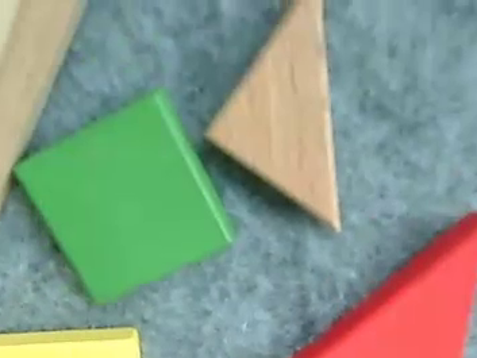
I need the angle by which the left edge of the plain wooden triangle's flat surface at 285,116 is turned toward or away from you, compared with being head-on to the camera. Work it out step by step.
Normal (right, down, forward): x=0.04, y=0.22, z=-0.97
Result: Toward by 6 degrees.
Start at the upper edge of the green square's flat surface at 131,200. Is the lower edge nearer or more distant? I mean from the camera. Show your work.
Normal (right, down, forward): x=0.03, y=0.22, z=-0.97
Result: More distant.
